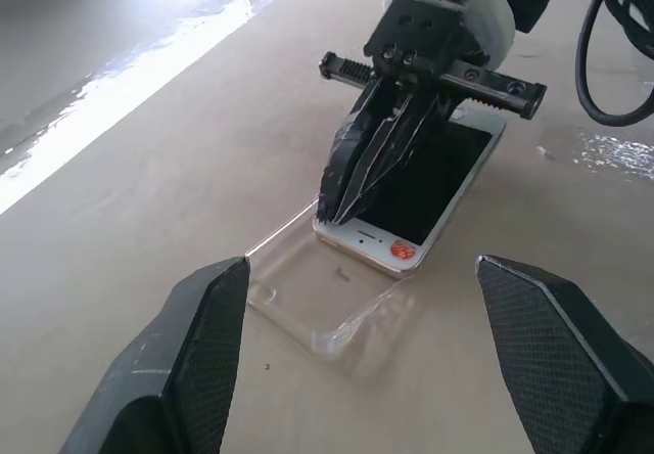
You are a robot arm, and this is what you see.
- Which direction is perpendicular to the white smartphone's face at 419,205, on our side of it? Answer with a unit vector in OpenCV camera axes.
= (0.03, -0.59, -0.81)
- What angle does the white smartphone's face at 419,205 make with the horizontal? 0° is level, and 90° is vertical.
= 6°
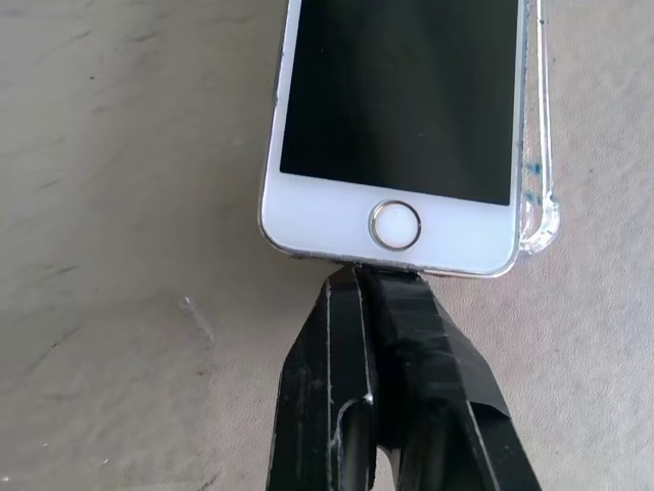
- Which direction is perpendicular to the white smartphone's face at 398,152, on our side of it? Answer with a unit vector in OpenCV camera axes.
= (0.08, -0.07, -0.99)
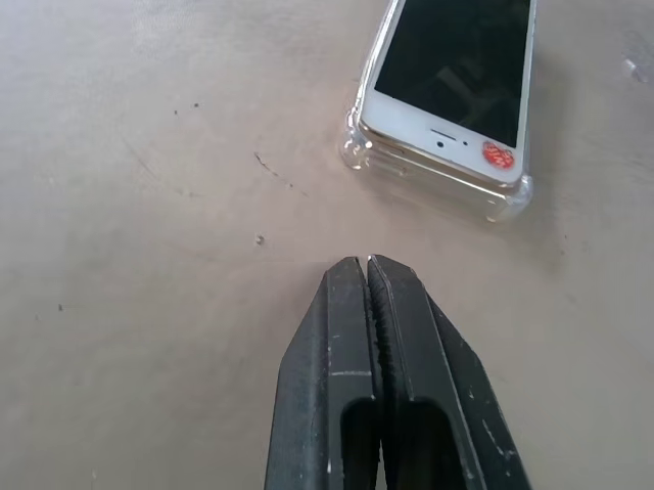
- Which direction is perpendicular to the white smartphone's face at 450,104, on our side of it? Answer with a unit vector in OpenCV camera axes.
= (0.19, -0.37, -0.91)
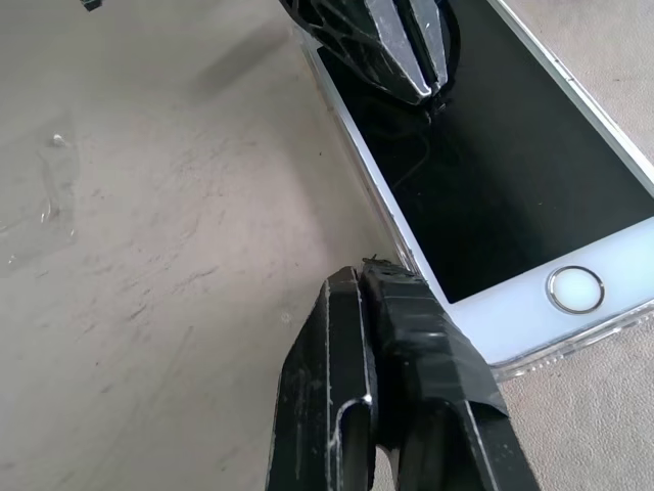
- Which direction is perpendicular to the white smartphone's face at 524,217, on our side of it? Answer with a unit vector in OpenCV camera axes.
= (-0.19, -0.38, -0.91)
